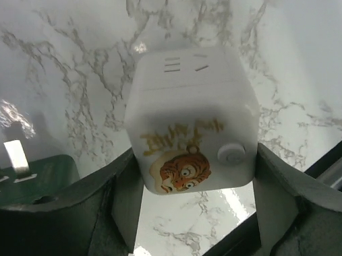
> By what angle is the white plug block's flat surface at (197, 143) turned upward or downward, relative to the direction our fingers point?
Up by 20 degrees
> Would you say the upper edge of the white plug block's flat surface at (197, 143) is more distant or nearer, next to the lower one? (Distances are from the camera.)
Nearer
